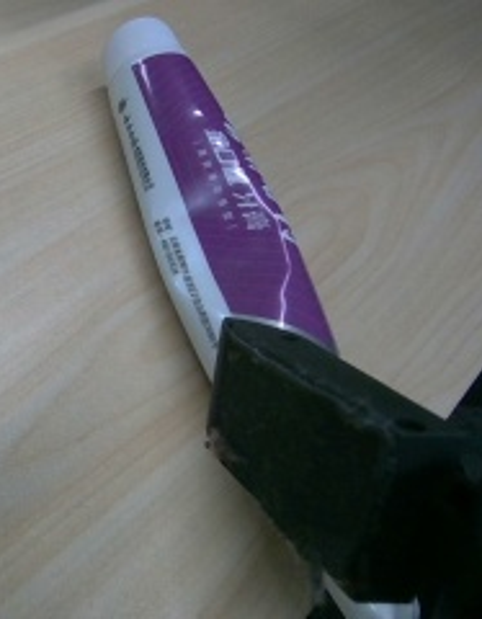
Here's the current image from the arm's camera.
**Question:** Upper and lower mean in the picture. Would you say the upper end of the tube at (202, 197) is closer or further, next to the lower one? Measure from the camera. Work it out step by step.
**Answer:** Ends: upper (122, 26); lower (282, 369)
Axis, lower to upper (right, down, forward): (-0.35, -0.86, 0.36)
Result: further

